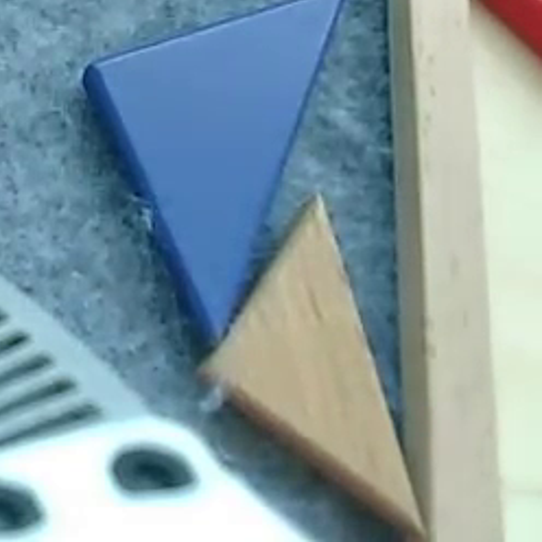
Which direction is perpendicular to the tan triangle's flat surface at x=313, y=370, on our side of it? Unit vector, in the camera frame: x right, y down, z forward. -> (0.32, -0.20, -0.93)
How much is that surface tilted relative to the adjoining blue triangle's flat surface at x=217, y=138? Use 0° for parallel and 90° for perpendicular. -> 3 degrees
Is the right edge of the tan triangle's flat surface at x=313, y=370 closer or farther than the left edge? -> farther
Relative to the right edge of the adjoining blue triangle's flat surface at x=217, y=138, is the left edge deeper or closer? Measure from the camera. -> closer
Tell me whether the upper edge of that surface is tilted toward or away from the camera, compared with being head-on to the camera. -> away
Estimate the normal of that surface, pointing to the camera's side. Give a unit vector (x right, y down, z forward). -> (0.36, -0.18, -0.91)
